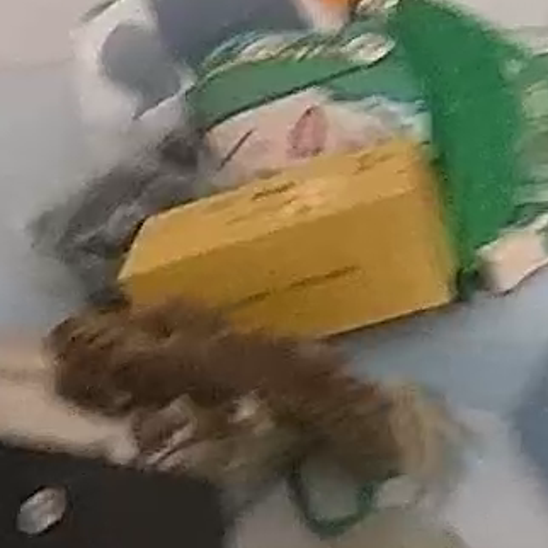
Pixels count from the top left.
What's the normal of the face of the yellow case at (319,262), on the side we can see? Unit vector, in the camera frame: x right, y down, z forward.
[-0.13, 0.47, -0.88]
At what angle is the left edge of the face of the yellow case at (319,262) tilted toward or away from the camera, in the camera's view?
away by 6°
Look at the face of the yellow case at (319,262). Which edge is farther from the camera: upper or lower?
lower
